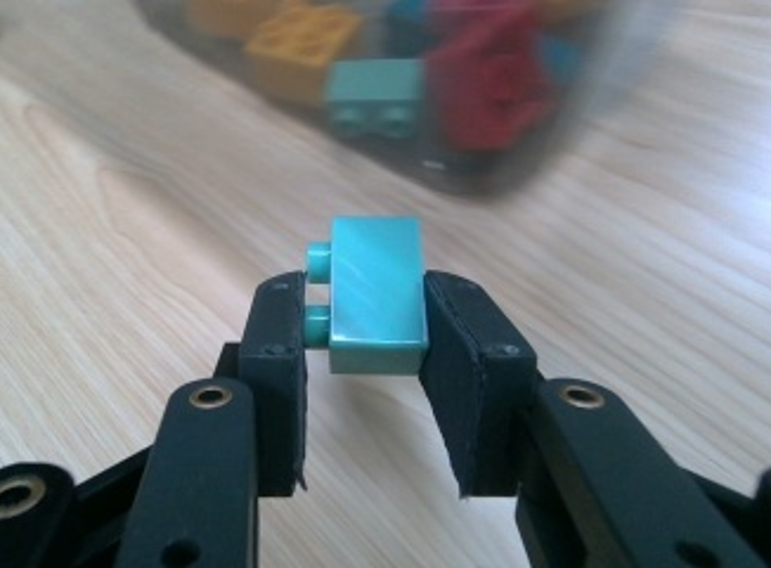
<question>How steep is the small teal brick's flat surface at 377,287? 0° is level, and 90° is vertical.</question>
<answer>7°</answer>
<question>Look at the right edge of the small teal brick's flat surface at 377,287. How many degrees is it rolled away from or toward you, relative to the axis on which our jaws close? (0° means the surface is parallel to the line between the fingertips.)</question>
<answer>toward by 2°</answer>
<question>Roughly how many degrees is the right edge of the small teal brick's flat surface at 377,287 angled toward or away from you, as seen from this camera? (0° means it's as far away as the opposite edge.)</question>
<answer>away by 4°</answer>
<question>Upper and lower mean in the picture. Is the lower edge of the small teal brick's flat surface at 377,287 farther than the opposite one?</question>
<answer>nope</answer>
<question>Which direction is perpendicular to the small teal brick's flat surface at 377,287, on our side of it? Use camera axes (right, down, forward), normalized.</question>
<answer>(0.07, -0.59, -0.80)</answer>
